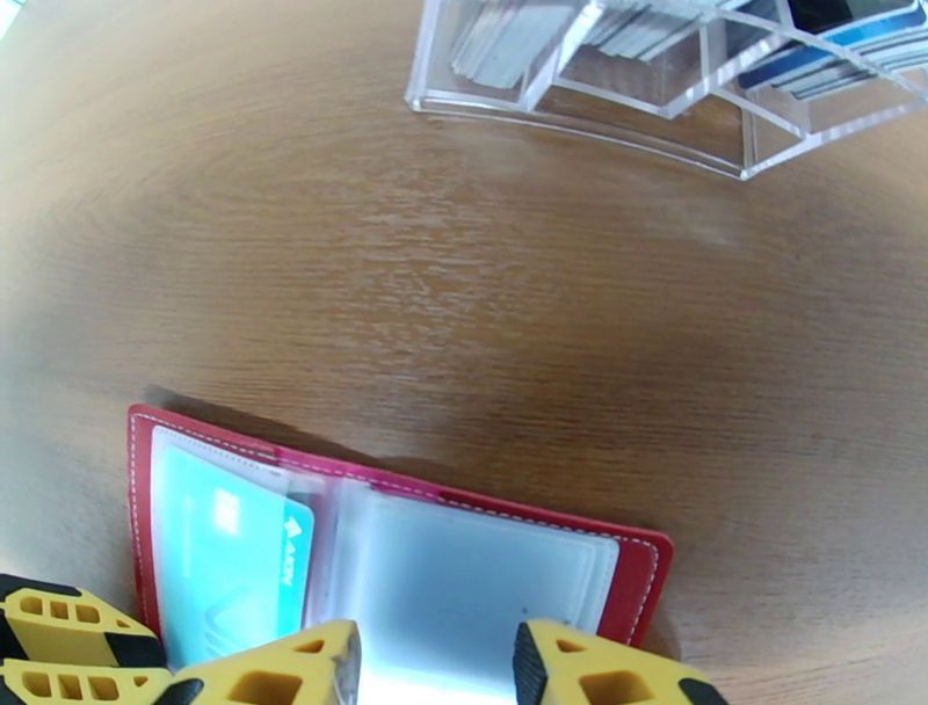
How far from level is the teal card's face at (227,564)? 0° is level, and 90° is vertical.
3 degrees
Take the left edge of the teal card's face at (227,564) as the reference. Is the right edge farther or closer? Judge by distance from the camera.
closer
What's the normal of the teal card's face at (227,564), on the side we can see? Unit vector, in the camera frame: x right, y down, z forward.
x=-0.21, y=-0.06, z=-0.98
